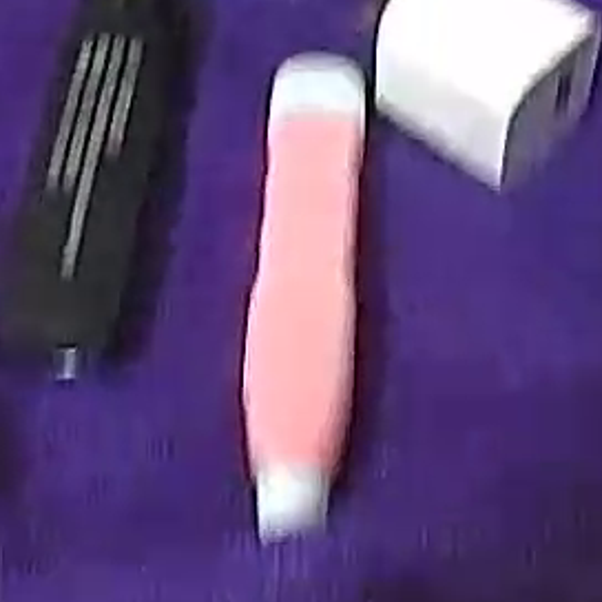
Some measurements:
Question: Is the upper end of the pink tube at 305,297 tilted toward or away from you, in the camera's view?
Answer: away from me

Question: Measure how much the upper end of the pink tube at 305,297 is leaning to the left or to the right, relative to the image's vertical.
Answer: to the right by 4 deg

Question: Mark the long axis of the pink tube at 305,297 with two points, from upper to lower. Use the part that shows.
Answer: 325,54 and 289,540

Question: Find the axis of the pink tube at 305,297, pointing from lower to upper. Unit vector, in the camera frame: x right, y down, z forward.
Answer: (0.06, -0.84, 0.53)

